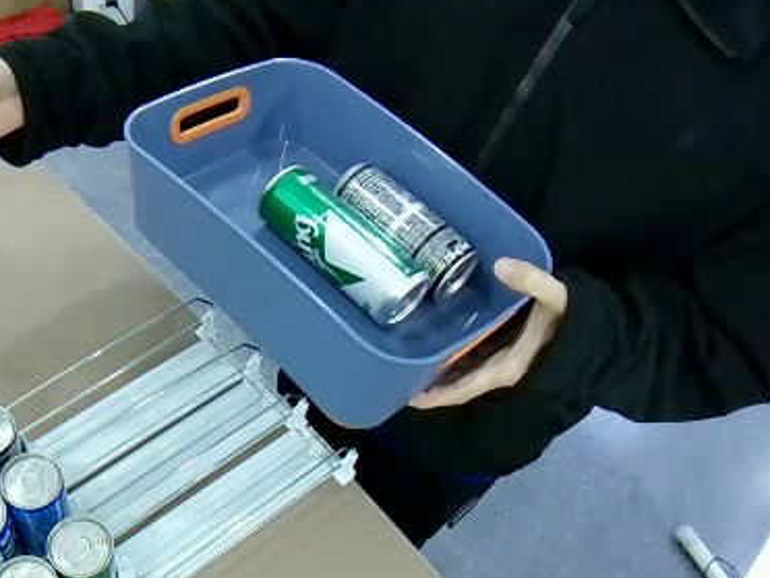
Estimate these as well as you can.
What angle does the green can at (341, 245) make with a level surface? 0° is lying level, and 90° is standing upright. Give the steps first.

Ends: right (413, 309); left (267, 184)
Axis, left to right (right, down, forward): (0.72, 0.65, -0.24)
Up: (0.26, -0.66, -0.70)
Result: 4 deg

